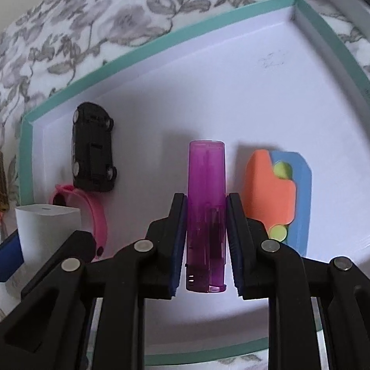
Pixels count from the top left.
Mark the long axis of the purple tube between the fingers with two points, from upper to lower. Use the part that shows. (209, 140) and (205, 292)
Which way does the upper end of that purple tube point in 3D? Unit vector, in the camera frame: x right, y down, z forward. (0.05, -0.98, 0.18)
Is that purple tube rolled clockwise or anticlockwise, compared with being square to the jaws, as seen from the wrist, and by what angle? 2° clockwise
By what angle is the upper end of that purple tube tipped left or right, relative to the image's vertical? 1° right
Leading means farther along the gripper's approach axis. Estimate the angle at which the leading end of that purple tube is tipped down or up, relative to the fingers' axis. 53° up
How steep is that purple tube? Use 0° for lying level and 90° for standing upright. 2°
